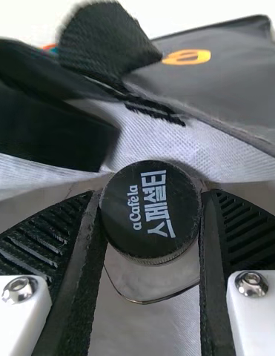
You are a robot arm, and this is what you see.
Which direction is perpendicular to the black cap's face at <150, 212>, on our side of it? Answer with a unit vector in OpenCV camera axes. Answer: x=-0.20, y=-0.22, z=-0.95
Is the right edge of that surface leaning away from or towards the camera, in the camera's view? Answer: towards
